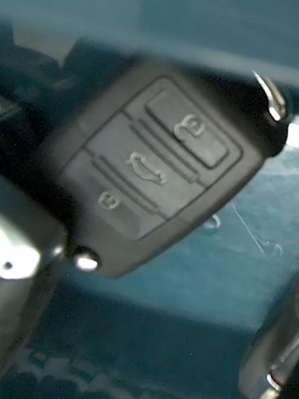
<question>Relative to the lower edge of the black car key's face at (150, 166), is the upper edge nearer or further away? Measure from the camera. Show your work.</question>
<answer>Normal (right, down, forward): (-0.55, 0.53, -0.65)
Result: Nearer.</answer>
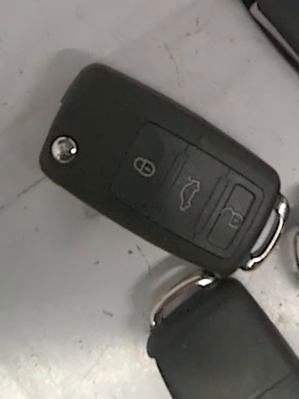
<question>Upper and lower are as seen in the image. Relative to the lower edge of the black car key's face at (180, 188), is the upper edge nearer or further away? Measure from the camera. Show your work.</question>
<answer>Normal (right, down, forward): (0.13, 0.27, -0.95)
Result: Nearer.</answer>
